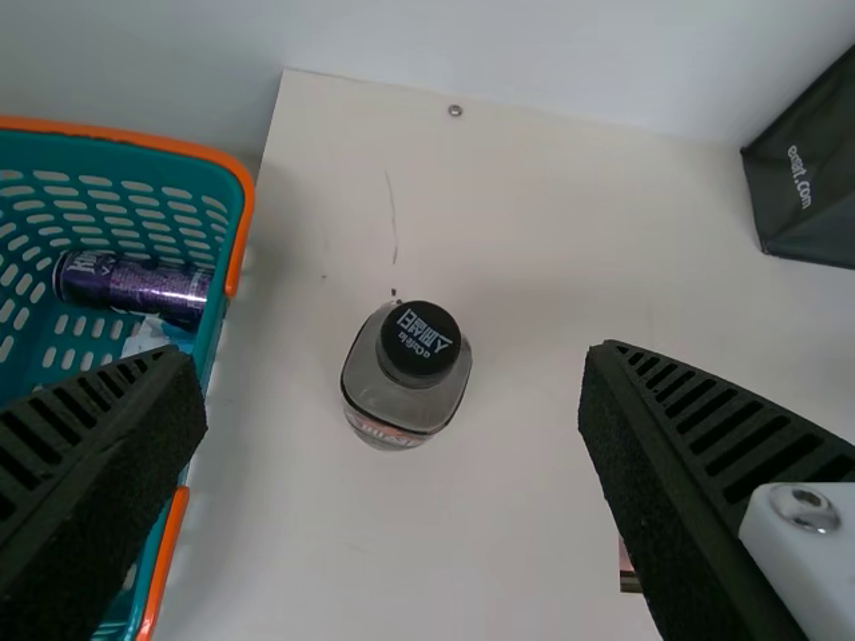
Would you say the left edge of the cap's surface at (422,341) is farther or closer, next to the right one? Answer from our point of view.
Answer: closer
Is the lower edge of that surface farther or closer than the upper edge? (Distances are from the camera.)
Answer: closer
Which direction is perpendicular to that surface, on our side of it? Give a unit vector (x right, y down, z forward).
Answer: x=0.17, y=-0.36, z=-0.92
